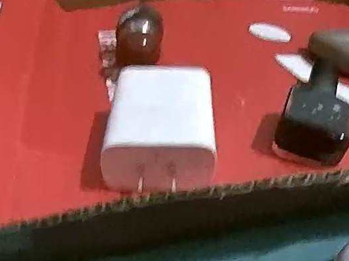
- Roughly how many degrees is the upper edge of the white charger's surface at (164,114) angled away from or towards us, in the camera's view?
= away from us by 53 degrees
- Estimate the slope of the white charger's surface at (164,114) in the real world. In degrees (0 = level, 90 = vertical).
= 1 degree
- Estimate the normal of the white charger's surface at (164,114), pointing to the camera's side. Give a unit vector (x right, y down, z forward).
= [0.04, -0.77, -0.63]
